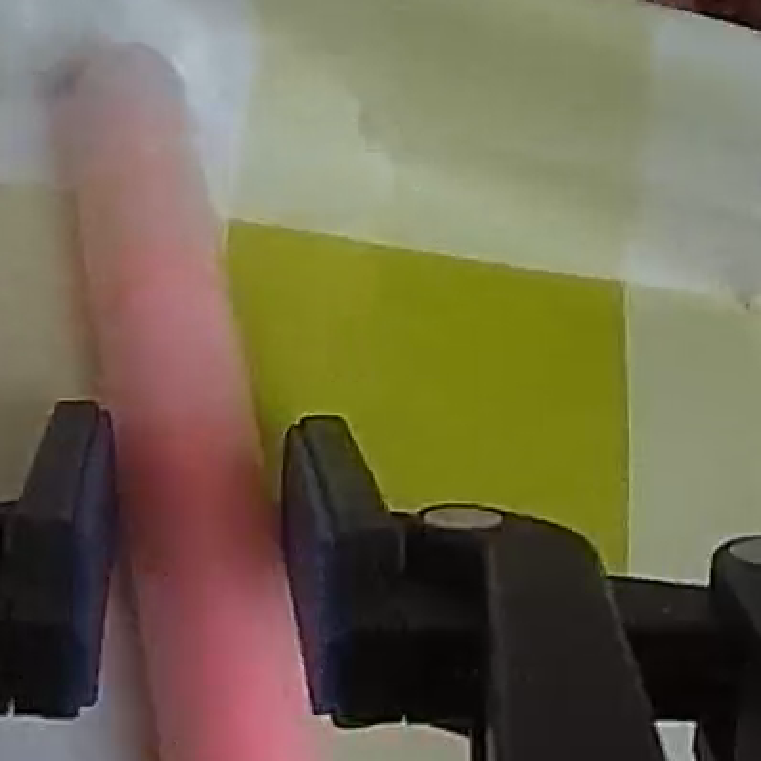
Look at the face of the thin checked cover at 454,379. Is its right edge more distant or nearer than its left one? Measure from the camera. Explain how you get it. Normal (right, down, forward): x=0.20, y=-0.46, z=-0.86
Result: More distant.
